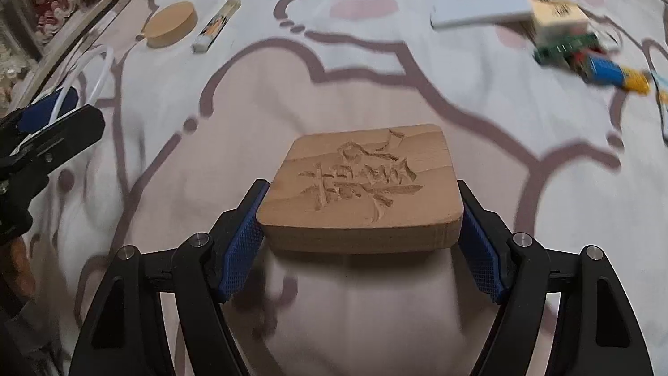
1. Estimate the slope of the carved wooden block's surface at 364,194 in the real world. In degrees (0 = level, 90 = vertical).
18°
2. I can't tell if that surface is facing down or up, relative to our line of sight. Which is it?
up
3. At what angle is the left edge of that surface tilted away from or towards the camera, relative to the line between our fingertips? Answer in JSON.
{"direction": "away", "degrees": 7}
